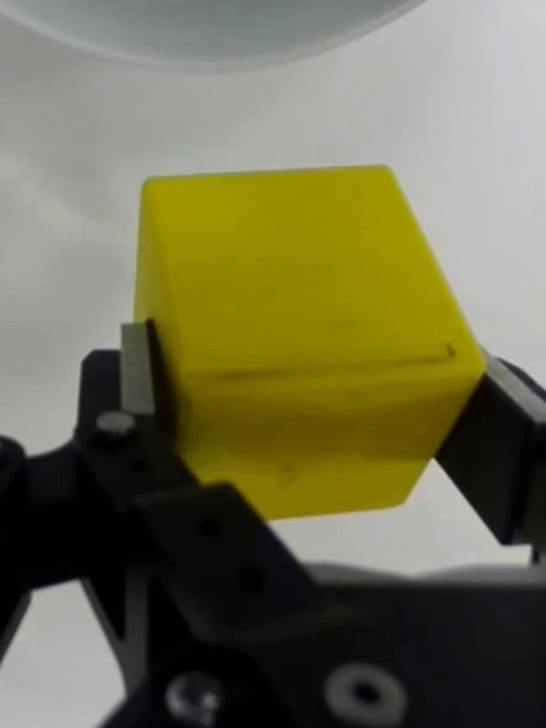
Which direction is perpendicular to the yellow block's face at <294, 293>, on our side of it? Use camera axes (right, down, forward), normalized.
(0.15, -0.60, -0.78)
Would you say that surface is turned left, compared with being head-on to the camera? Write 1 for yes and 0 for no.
0
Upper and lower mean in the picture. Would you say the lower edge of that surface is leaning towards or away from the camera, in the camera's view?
Towards.
